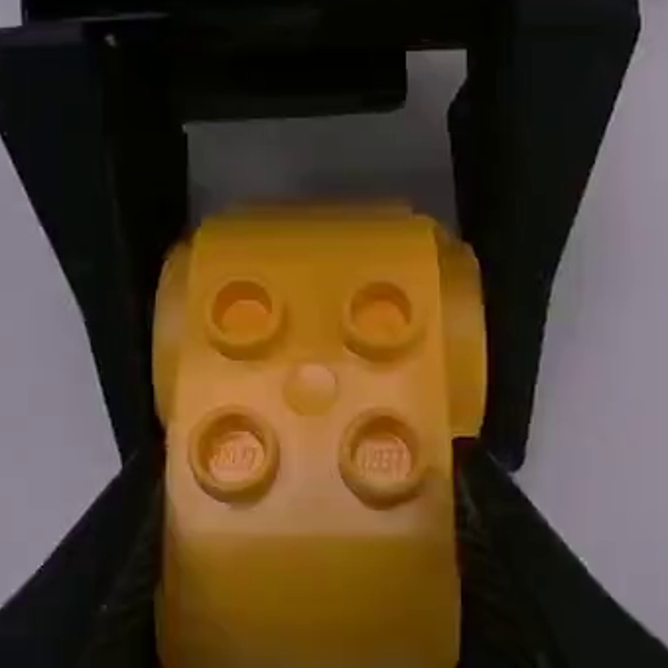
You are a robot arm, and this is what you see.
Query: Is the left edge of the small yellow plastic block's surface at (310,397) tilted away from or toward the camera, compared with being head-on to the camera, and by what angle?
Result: 3 deg away
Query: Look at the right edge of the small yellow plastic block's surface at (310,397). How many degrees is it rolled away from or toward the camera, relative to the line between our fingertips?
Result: 2 deg toward
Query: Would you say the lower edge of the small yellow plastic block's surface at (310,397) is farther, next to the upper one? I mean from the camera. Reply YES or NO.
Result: NO
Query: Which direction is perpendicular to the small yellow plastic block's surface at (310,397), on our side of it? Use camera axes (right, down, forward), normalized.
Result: [-0.02, -0.35, -0.94]
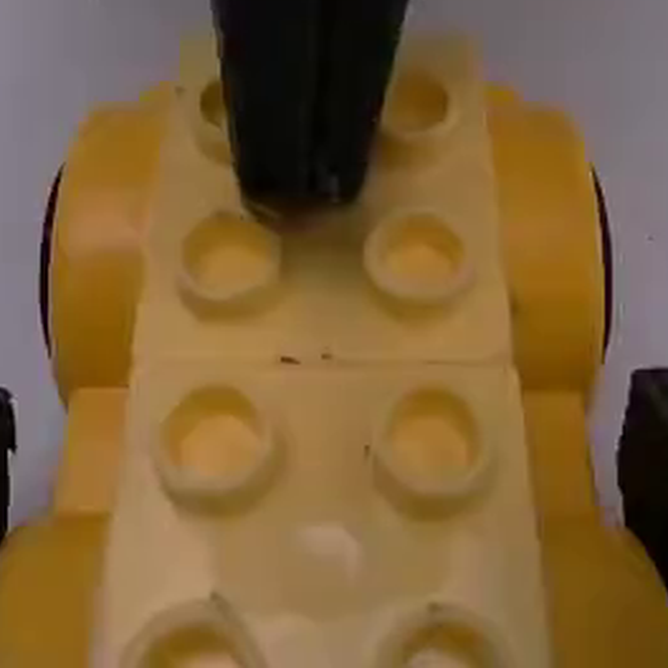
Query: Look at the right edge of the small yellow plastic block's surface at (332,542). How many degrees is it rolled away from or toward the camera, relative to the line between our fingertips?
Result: 1 deg away
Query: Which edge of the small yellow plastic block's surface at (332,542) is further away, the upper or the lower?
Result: upper
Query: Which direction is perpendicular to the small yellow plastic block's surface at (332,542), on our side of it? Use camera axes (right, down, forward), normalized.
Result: [0.01, -0.45, -0.89]
